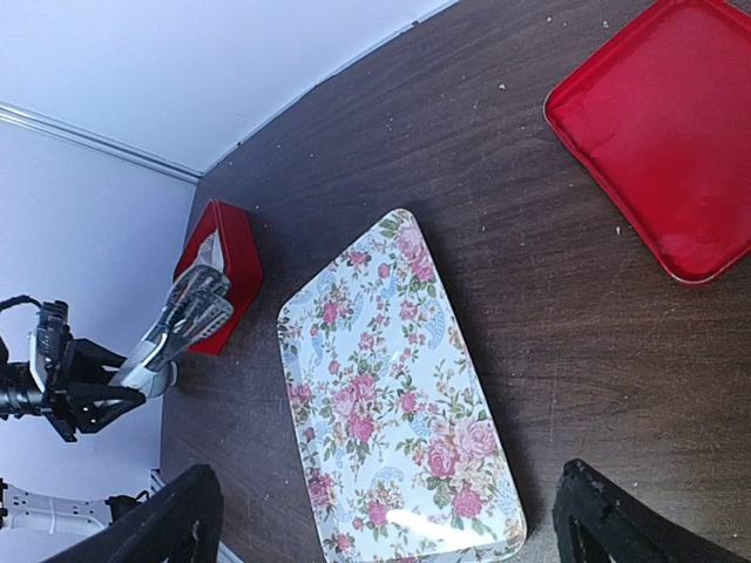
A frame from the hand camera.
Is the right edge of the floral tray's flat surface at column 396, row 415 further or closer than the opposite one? Closer
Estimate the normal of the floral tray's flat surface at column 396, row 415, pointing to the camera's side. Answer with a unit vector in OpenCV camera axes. (-0.69, -0.21, -0.69)
